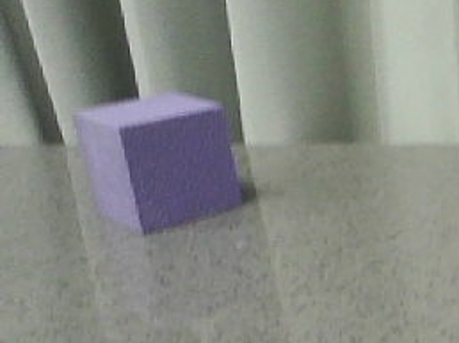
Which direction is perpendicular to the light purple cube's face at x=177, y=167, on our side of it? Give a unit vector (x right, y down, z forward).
x=0.48, y=0.14, z=-0.86
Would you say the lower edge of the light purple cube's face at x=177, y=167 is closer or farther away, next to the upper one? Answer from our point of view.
farther away
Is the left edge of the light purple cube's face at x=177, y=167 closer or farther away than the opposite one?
closer
